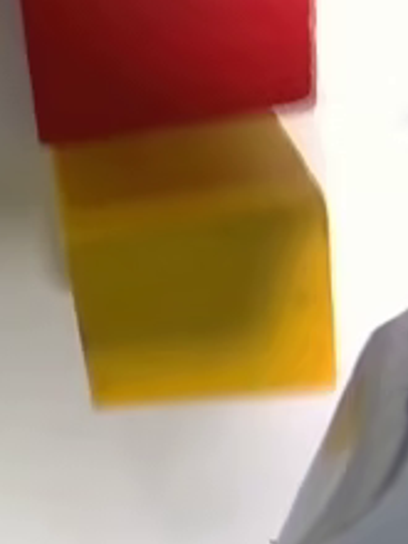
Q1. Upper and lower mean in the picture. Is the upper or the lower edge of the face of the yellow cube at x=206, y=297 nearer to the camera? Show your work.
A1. Normal (right, down, forward): x=0.17, y=0.53, z=-0.83
Result: upper

